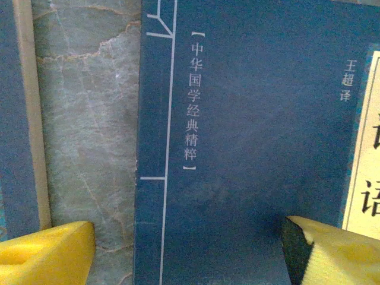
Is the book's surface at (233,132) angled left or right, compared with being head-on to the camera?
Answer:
Right
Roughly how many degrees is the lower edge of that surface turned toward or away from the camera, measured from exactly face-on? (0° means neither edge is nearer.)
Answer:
6° away
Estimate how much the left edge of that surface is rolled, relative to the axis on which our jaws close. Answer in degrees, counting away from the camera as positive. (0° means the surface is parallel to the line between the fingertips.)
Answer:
-10
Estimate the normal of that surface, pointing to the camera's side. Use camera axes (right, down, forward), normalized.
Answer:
x=0.16, y=0.14, z=-0.98
